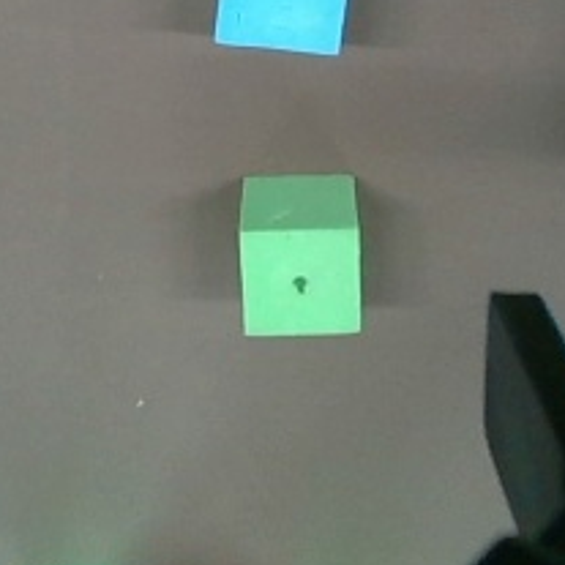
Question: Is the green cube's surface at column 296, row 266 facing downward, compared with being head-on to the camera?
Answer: yes

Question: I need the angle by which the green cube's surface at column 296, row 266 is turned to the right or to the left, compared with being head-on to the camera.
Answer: left by 1 degree

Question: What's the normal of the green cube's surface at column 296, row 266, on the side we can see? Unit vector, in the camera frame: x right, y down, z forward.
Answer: [-0.02, 0.50, -0.86]

